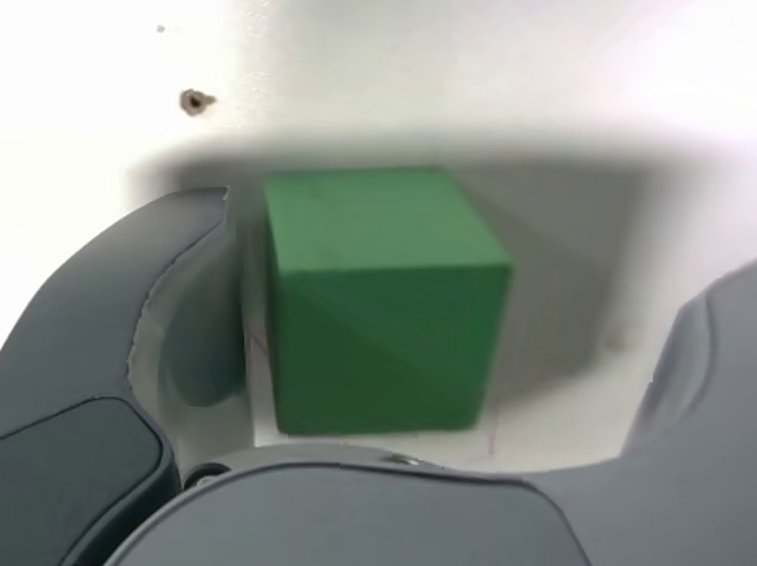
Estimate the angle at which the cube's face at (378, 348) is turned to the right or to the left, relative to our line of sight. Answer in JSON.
{"direction": "right", "degrees": 15}
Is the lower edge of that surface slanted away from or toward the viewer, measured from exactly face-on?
away
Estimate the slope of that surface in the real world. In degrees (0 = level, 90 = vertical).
3 deg
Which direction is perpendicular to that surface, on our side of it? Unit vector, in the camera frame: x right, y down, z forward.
[0.21, 0.50, -0.84]
